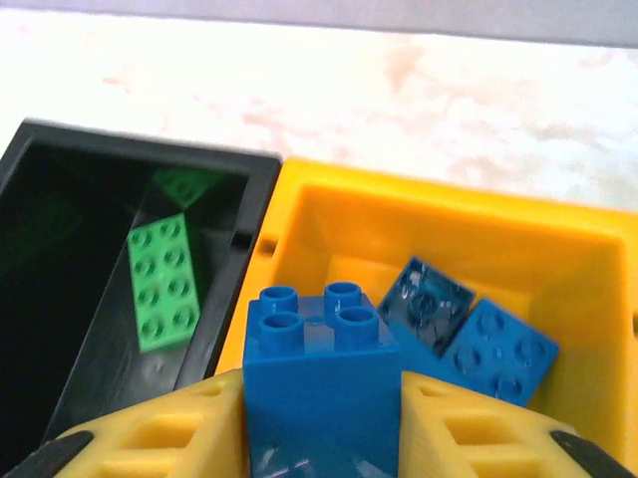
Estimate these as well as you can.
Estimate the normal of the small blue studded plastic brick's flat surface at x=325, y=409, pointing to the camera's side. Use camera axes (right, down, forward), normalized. x=0.10, y=0.24, z=-0.97
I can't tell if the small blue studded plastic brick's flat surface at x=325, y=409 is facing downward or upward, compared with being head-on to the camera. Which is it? Down.
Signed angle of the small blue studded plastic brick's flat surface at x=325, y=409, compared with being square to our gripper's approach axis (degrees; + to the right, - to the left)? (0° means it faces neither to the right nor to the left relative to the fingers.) 6
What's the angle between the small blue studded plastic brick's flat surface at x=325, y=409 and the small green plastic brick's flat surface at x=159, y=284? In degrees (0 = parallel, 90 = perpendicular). 36 degrees.
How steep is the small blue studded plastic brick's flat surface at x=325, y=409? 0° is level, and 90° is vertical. 37 degrees.
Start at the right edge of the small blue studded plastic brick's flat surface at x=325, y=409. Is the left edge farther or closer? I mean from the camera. Closer.
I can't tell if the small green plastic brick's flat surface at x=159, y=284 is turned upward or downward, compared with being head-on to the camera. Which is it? Up.
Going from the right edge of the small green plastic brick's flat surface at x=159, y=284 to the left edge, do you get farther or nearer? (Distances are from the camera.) Farther.
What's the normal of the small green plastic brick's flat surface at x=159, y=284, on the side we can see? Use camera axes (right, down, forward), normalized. x=-0.13, y=-0.34, z=-0.93
